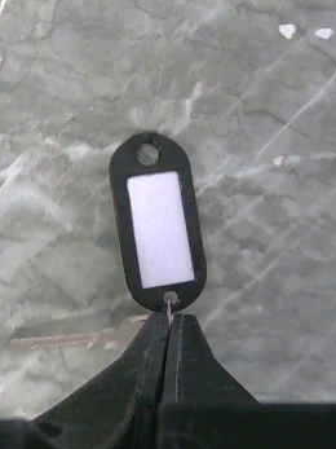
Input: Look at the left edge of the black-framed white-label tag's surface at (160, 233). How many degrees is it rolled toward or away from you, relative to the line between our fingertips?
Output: 11 degrees toward me
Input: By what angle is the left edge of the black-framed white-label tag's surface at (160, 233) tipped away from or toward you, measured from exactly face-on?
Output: 7 degrees toward me
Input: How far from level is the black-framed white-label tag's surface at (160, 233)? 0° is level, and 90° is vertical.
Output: 12 degrees
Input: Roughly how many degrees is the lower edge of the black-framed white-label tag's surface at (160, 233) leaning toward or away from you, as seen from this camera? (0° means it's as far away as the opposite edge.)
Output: 3 degrees away from me
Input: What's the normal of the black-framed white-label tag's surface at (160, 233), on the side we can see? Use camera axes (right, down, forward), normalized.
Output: [0.14, 0.03, -0.99]
